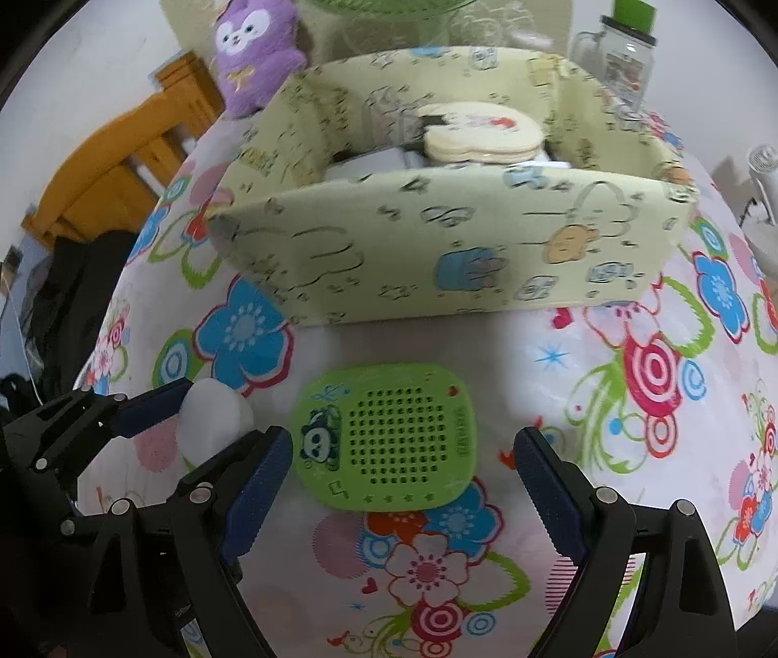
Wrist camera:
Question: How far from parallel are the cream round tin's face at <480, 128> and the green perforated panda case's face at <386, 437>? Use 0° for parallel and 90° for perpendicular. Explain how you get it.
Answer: Normal (right, down, forward): (-0.14, -0.43, -0.89)
Other normal: (-0.15, -0.41, -0.90)
Result: 1°

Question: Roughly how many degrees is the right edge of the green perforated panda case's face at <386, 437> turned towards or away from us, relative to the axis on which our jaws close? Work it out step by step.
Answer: Normal (right, down, forward): (-0.15, -0.41, -0.90)
Line between the fingertips: (1.00, 0.00, -0.04)
Result: Towards us by 7°

